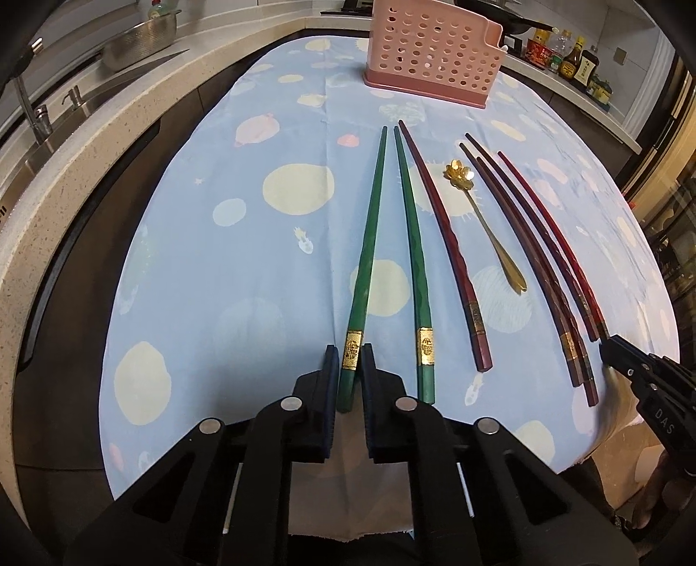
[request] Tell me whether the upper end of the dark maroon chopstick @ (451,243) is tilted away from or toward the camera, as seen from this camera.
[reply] away
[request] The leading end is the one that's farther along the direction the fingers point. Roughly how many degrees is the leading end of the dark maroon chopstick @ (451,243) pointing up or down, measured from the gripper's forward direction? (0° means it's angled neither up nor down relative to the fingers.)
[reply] up by 47°
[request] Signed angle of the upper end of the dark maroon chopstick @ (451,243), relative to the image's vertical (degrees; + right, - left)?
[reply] -19
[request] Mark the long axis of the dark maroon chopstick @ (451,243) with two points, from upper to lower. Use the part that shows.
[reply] (399,120) and (485,371)
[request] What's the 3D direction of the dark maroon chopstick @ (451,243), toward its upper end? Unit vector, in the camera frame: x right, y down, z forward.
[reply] [-0.09, -0.88, 0.46]
